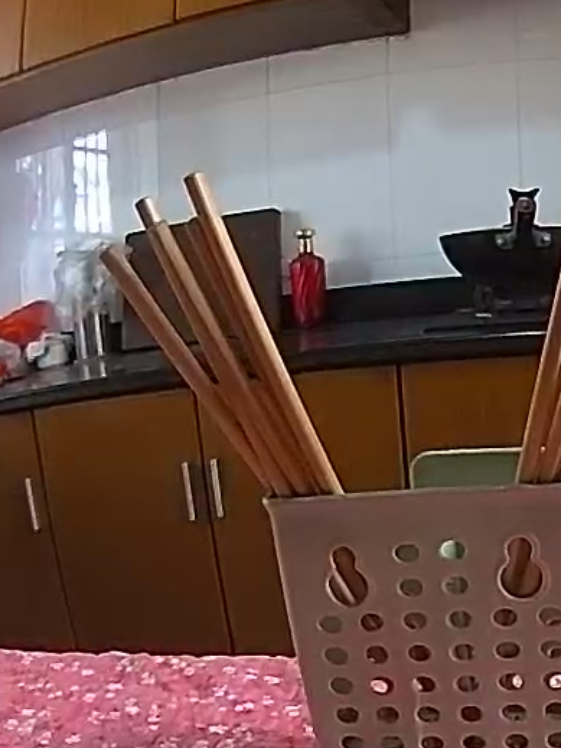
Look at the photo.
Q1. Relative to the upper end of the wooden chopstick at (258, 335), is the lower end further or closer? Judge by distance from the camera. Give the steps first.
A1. Ends: lower (332, 497); upper (191, 172)
Axis, upper to lower (right, down, forward): x=0.41, y=0.88, z=0.25
Result: Further

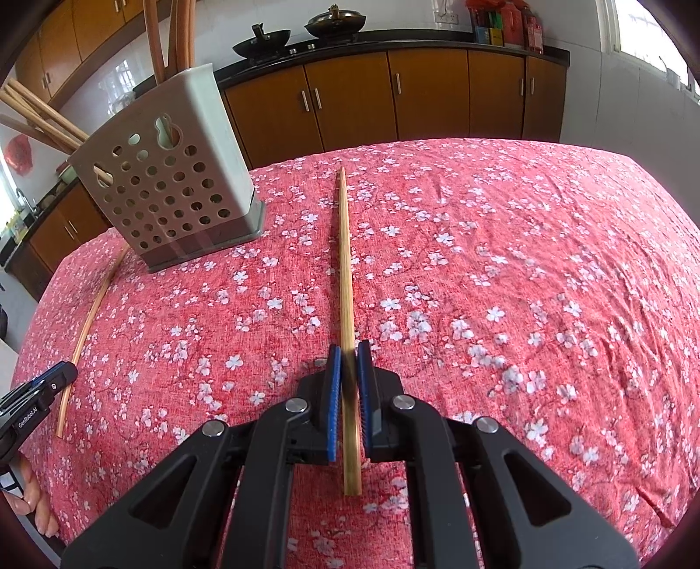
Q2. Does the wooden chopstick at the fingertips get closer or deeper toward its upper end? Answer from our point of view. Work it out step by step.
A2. Ends: upper (342, 167); lower (353, 495)
Axis, lower to upper (right, down, forward): x=-0.03, y=-0.77, z=0.63
Result: Deeper

